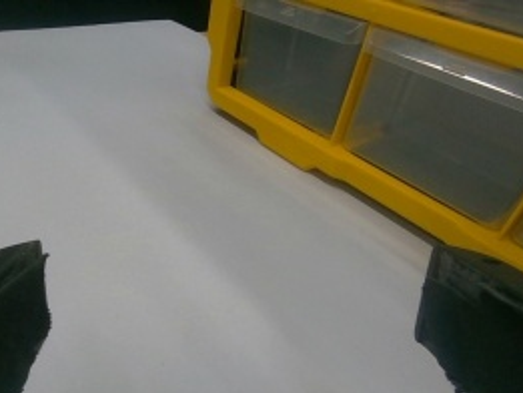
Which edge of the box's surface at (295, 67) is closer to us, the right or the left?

right

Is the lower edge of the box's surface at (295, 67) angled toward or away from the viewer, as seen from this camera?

away

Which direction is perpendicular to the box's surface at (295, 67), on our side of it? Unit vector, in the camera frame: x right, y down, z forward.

[-0.72, 0.29, -0.63]

